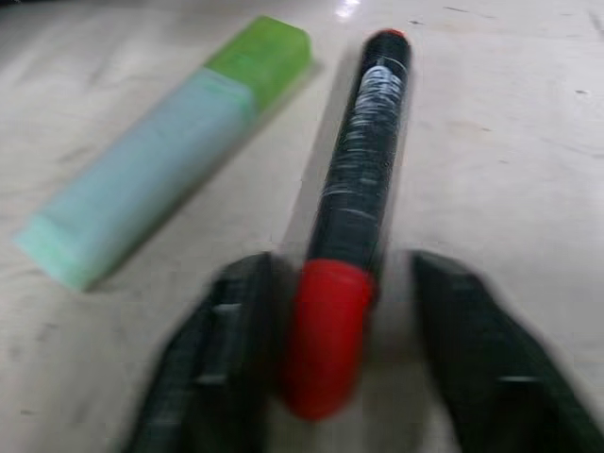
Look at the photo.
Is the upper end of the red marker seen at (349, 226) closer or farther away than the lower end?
Farther away

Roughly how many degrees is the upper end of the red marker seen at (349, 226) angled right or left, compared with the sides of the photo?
12 deg right

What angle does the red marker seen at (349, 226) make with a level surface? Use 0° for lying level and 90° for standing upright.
0 deg

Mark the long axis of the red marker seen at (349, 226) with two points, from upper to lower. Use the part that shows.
(389, 29) and (308, 419)

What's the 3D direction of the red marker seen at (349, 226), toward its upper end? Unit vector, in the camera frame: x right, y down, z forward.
[0.24, -0.83, 0.51]

